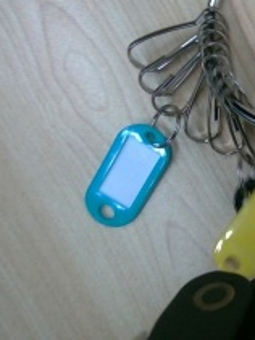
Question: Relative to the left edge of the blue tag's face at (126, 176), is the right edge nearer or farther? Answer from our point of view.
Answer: Nearer.

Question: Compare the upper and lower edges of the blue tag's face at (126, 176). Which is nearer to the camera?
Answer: Upper.

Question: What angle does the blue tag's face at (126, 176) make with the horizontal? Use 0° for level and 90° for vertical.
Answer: 3°.

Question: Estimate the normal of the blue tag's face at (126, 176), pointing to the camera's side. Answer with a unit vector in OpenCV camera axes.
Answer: x=-0.49, y=0.27, z=-0.83

